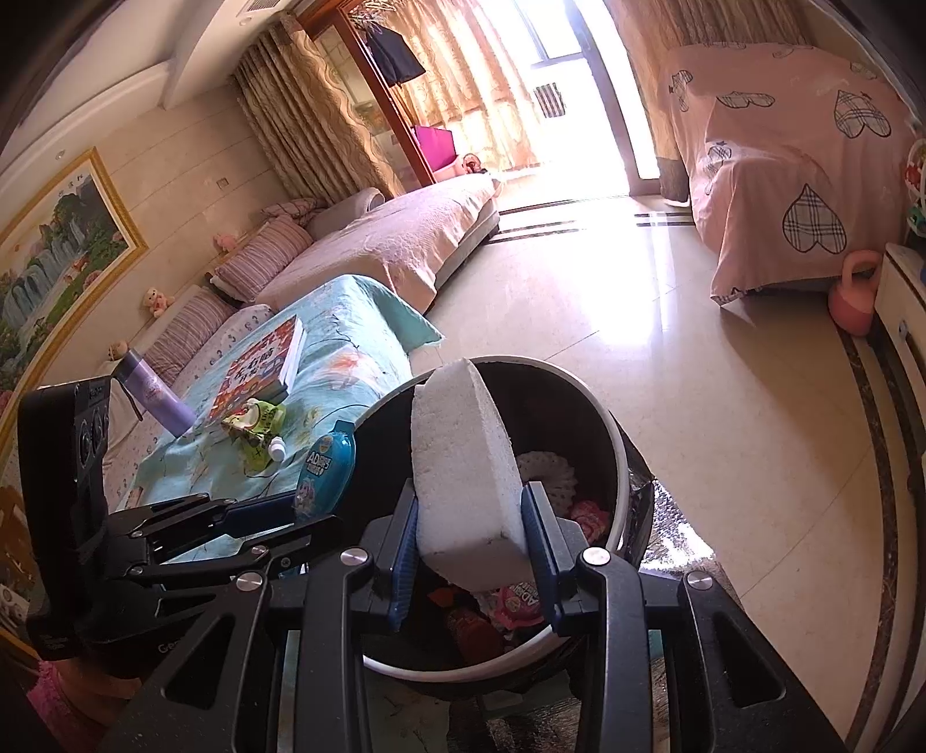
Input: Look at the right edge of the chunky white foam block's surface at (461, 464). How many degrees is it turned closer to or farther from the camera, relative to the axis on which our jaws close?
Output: 21° closer.
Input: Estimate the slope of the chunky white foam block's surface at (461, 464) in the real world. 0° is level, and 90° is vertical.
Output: 4°.
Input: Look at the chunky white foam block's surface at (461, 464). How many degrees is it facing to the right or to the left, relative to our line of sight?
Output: 26° left.
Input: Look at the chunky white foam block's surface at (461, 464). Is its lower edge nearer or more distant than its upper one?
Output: Nearer.
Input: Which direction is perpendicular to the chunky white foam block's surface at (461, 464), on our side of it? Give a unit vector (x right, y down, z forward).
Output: (-0.37, -0.67, -0.64)
